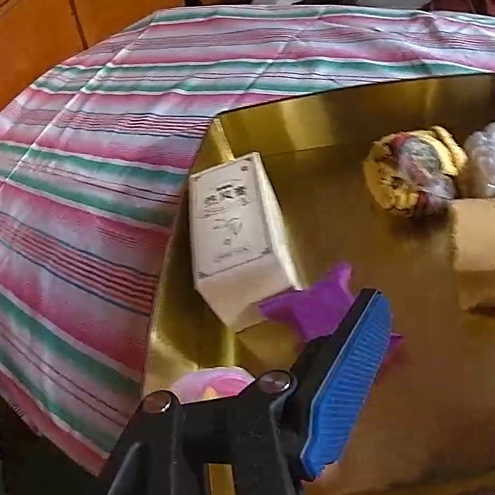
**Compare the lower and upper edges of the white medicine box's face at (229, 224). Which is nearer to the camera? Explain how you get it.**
Normal (right, down, forward): (-0.34, -0.62, -0.71)
Result: lower

